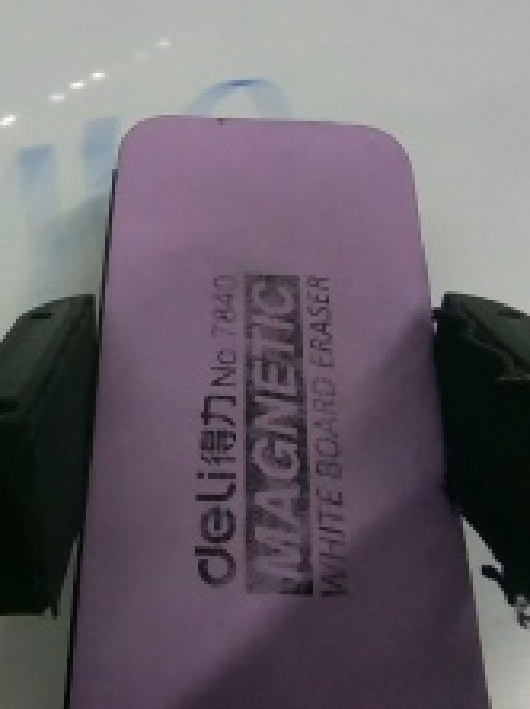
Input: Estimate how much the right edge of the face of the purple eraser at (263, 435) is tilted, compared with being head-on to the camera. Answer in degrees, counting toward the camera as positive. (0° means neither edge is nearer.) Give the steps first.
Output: Normal (right, down, forward): x=0.13, y=-0.41, z=-0.90
Result: -8
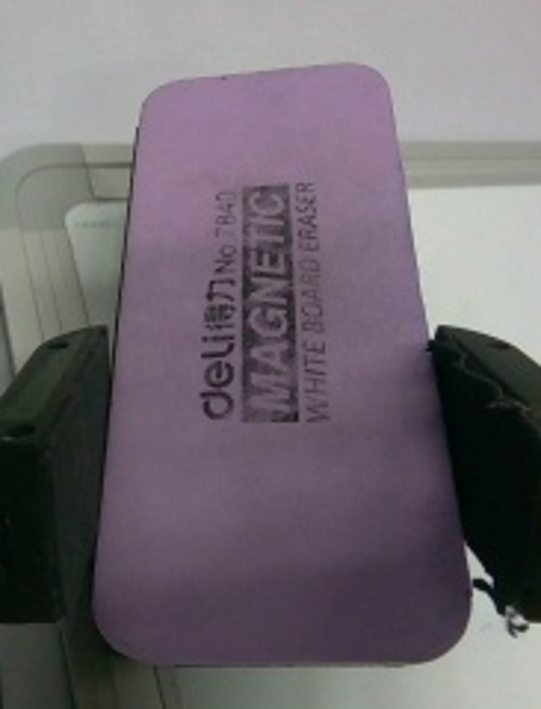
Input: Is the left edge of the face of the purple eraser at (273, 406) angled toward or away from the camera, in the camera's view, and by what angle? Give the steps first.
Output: Normal (right, down, forward): x=-0.01, y=-0.41, z=-0.91
Result: 0°
